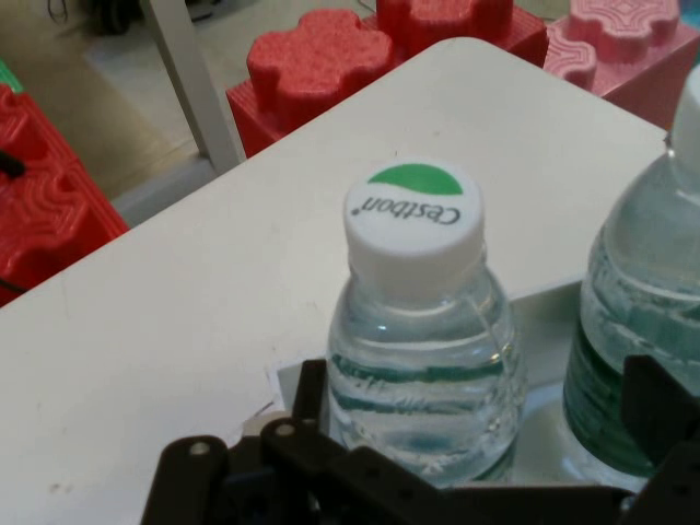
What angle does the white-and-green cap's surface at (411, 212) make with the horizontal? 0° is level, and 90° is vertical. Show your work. Normal (right, down, forward): (-0.16, -0.61, -0.78)
Up: (-0.14, -0.62, -0.77)
Result: 2°.
